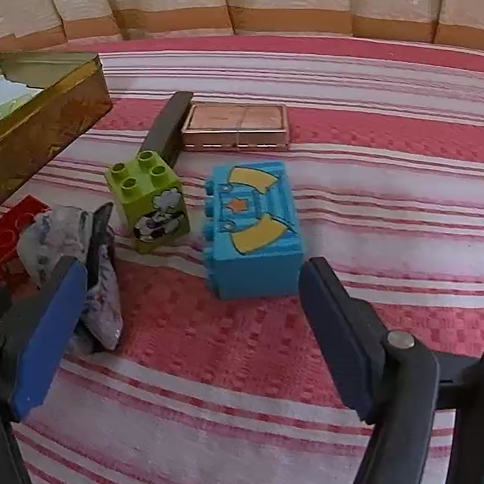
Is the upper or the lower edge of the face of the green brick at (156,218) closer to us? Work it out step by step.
Normal (right, down, forward): [0.53, 0.59, -0.61]
Result: Upper
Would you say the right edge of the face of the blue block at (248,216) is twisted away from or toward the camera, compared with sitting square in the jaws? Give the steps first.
Normal (right, down, forward): [-0.05, -0.64, -0.76]
Line between the fingertips: [0.99, -0.01, 0.14]
Result: Toward
